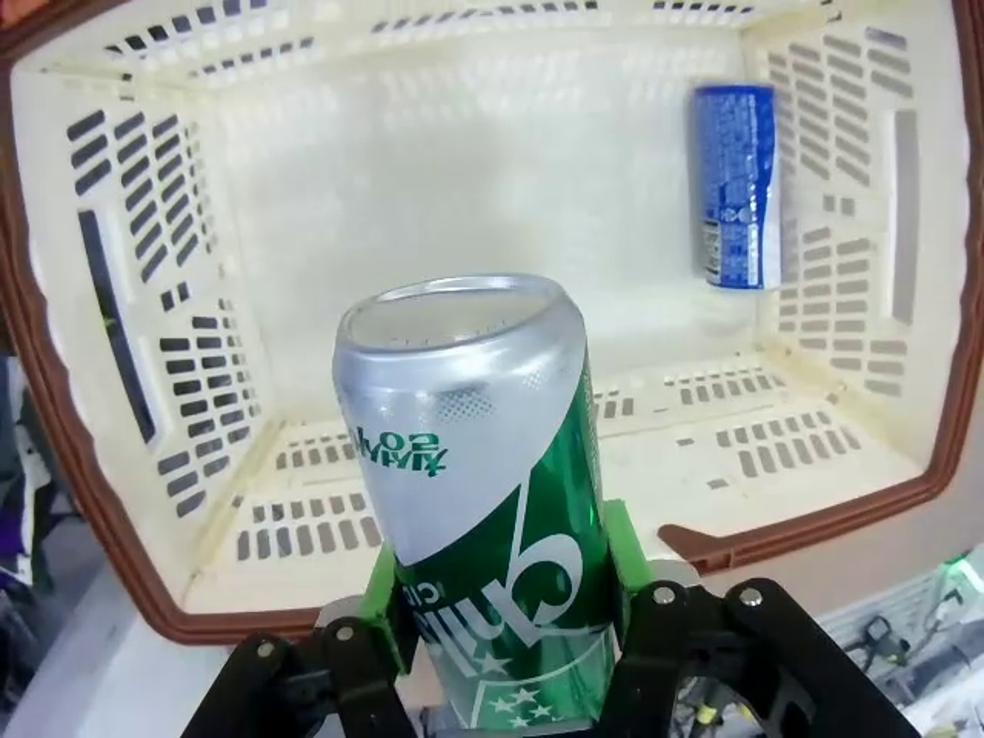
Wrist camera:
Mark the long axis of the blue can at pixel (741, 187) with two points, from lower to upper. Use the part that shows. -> (746, 289) and (729, 85)
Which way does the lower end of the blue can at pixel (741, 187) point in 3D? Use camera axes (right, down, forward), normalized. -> [0.16, 0.92, 0.36]
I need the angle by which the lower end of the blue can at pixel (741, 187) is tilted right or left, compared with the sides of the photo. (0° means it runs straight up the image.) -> 5 deg right
